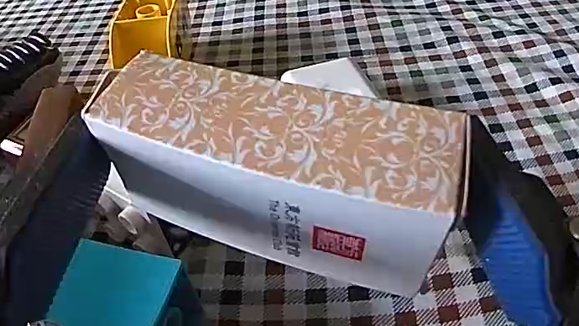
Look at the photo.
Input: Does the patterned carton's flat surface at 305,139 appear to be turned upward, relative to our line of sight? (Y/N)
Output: Y
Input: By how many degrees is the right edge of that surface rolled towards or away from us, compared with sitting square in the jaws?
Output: Towards us by 3°
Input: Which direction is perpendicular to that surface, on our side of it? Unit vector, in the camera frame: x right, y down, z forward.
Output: x=-0.03, y=-0.59, z=-0.81
